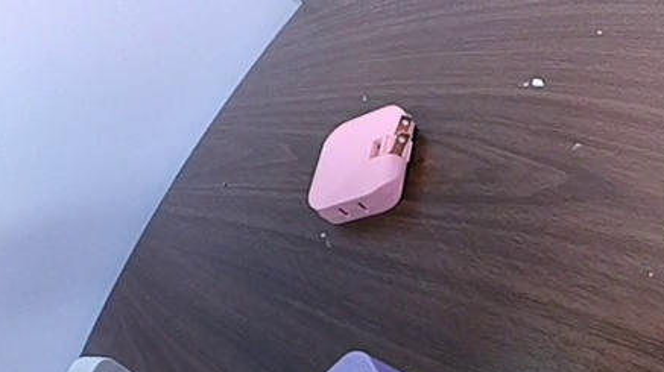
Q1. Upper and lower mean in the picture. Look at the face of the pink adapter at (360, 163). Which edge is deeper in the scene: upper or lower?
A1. the upper edge

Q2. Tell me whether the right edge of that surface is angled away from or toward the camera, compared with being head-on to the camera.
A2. toward

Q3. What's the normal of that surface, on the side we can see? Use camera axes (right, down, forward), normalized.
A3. x=-0.62, y=-0.55, z=-0.56

